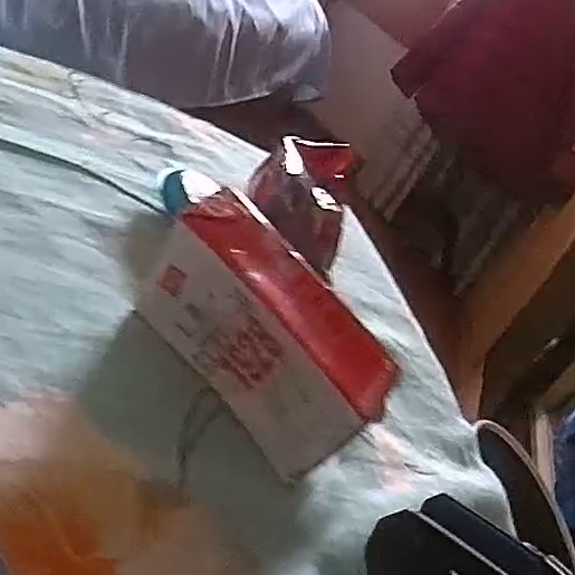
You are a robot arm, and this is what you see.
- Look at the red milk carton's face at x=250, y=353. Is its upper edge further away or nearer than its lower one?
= Nearer.
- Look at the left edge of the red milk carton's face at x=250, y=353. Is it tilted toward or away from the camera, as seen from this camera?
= Away.
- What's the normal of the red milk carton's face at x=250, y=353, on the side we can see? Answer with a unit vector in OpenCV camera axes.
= x=-0.47, y=0.39, z=-0.79
